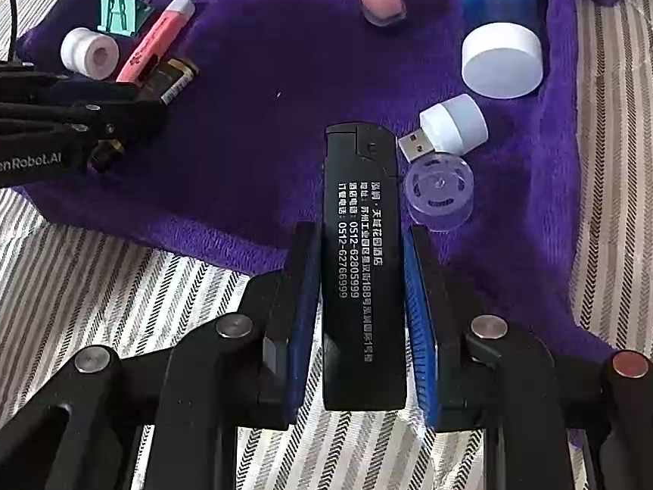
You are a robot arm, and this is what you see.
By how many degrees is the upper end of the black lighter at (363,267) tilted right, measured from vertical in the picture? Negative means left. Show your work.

Ends: upper (362,122); lower (363,410)
Result: 0

